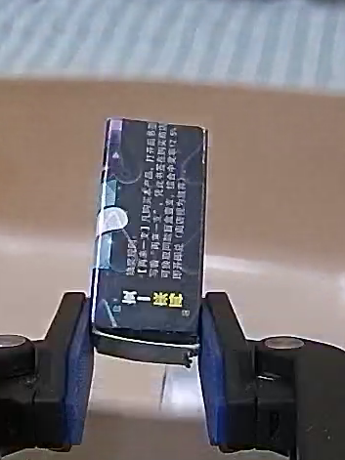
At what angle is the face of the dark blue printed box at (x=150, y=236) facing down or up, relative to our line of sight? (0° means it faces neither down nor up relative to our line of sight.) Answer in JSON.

{"direction": "up", "degrees": 32}

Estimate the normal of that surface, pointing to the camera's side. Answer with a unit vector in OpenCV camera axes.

(0.05, -0.54, -0.84)

